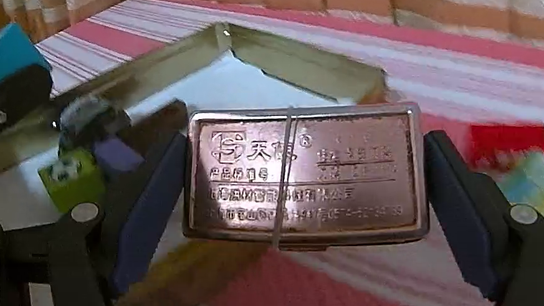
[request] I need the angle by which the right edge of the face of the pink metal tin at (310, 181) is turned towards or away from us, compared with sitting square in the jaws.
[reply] Towards us by 8°.
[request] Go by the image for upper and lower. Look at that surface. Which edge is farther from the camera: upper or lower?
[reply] The upper edge.
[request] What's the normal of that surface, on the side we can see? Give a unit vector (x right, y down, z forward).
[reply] [-0.20, -0.29, -0.94]
